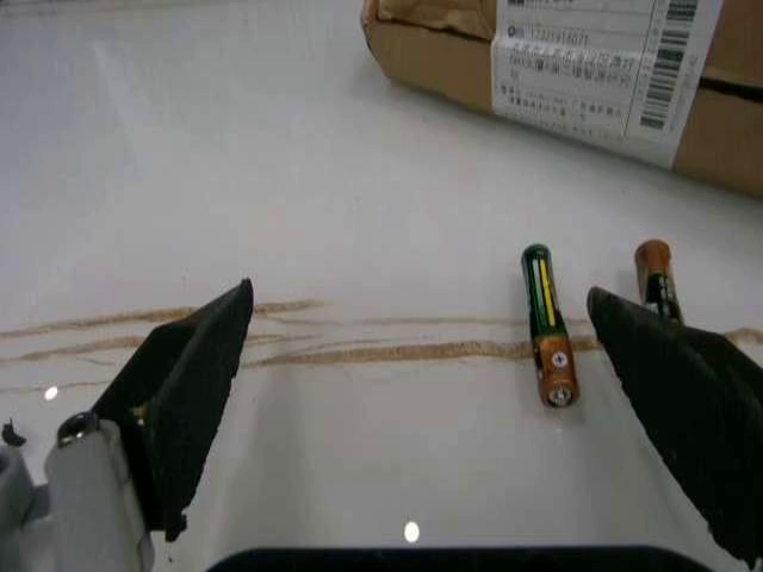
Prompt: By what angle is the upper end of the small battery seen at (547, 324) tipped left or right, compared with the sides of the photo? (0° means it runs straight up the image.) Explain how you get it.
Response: Ends: upper (532, 245); lower (561, 407)
Result: Left by 10°.

